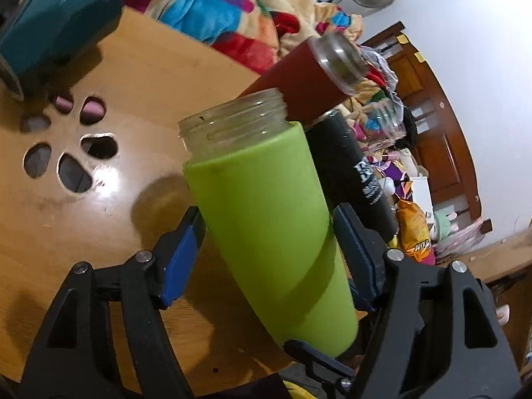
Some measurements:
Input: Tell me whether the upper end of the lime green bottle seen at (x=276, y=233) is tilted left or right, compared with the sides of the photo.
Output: left
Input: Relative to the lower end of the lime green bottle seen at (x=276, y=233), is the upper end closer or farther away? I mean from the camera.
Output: closer
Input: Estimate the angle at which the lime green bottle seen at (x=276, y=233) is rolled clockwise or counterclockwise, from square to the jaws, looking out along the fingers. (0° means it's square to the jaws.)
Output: counterclockwise by 20 degrees
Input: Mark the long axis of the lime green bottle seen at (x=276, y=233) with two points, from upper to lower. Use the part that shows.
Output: (x=226, y=102) and (x=331, y=358)
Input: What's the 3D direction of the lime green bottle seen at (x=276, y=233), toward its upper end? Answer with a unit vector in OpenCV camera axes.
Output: [-0.34, -0.88, -0.34]
